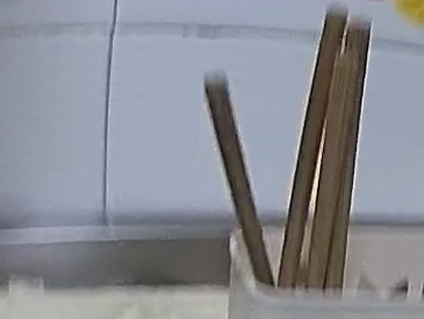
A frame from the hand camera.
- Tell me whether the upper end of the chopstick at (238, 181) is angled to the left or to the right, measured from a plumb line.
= Left
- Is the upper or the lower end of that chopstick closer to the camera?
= The upper end
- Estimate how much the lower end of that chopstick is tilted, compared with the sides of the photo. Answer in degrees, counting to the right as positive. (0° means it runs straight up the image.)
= 14
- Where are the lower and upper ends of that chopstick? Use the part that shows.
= (265, 288) and (212, 74)
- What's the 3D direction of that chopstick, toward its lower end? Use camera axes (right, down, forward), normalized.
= x=0.22, y=0.78, z=0.59
